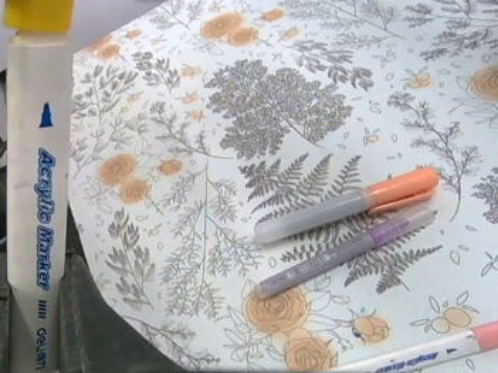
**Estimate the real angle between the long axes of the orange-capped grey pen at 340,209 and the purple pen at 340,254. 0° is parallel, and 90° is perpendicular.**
14 deg.

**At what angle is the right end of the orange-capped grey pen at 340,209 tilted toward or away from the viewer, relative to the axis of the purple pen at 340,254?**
9 deg toward the viewer.

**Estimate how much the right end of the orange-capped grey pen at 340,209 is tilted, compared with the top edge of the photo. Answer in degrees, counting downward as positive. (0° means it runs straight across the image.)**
-17

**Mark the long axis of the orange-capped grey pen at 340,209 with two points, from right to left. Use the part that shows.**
439,179 and 254,235

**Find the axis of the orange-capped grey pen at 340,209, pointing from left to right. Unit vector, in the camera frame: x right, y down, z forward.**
(0.94, -0.33, -0.02)

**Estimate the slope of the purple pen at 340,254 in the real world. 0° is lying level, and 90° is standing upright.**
1 deg.

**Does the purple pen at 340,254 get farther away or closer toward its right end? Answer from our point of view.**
Farther away.

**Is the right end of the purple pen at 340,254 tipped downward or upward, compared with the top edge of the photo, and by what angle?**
26 deg upward.

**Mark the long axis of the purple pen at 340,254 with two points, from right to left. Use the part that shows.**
432,209 and 257,294

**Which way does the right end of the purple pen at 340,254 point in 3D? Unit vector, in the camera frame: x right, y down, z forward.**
(0.87, -0.47, 0.16)

